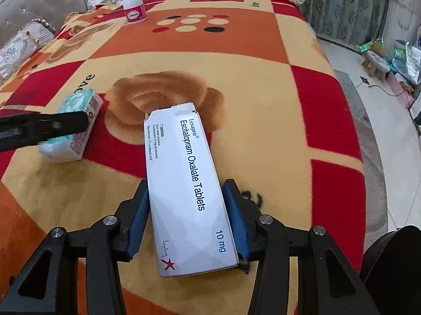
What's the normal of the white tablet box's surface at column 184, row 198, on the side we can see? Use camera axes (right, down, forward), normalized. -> (-0.04, -0.49, -0.87)
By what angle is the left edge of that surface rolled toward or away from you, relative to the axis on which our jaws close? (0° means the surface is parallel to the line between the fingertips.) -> Away from me by 9 deg
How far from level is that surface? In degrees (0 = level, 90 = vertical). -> 1 deg
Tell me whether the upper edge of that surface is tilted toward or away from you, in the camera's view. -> Away from me
